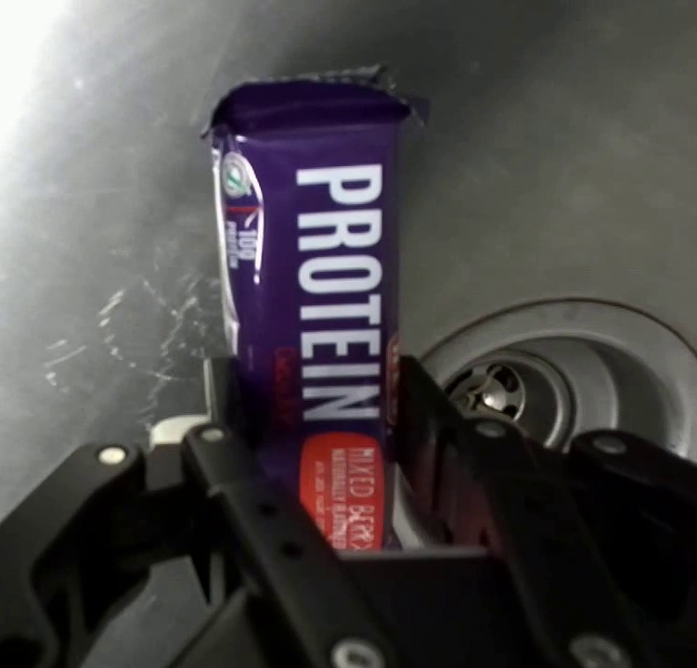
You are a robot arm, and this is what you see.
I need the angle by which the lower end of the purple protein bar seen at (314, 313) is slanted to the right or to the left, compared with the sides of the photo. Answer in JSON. {"direction": "right", "degrees": 5}
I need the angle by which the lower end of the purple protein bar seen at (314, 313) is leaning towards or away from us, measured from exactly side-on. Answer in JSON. {"direction": "away", "degrees": 21}
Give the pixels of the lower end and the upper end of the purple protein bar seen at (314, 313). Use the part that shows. (337, 550) and (292, 76)
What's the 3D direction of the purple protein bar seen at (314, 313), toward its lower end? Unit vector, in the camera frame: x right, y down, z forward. (0.07, 0.94, 0.35)
